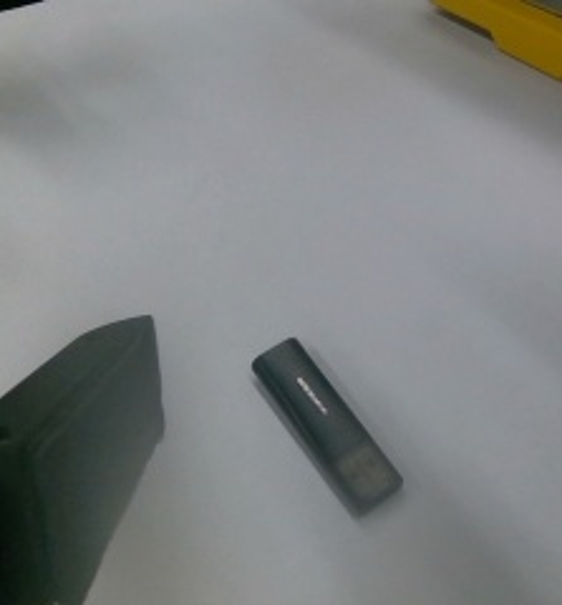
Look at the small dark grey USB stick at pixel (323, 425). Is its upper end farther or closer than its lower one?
farther
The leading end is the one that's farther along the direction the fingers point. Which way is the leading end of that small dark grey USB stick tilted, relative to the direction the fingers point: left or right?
left
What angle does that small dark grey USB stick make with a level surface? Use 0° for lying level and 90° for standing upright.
4 deg
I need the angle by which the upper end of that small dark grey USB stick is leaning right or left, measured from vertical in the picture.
left by 36 deg
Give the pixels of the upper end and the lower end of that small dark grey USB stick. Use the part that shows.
(268, 349) and (380, 503)
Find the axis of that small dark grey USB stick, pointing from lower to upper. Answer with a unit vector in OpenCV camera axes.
(-0.51, -0.66, 0.56)
